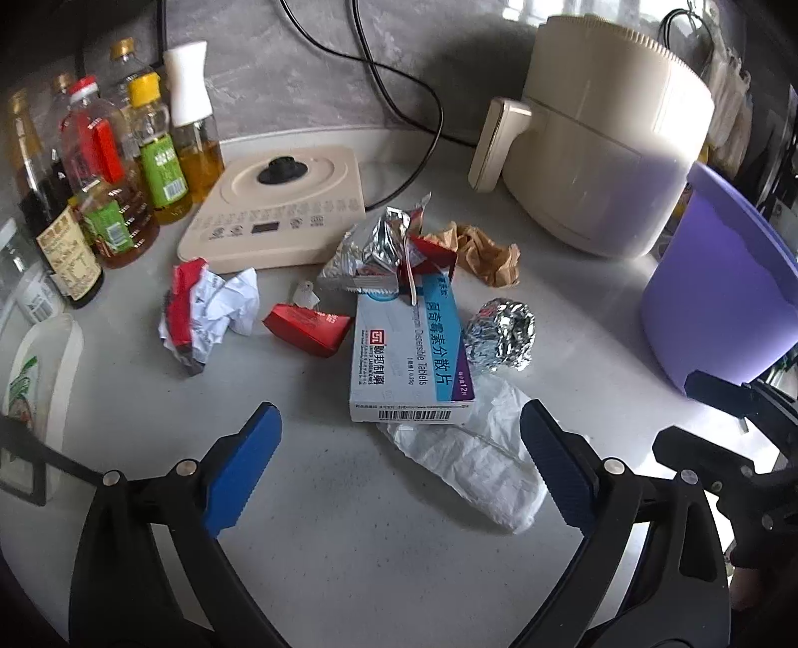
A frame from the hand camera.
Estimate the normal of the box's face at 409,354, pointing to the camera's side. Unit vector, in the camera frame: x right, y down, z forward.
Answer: x=0.06, y=-0.67, z=-0.74
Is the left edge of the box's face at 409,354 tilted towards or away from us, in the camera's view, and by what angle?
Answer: 6° towards
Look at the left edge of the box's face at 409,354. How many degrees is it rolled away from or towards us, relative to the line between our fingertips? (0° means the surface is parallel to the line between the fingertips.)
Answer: 3° towards
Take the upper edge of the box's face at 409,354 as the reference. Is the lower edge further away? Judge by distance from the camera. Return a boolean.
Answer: False
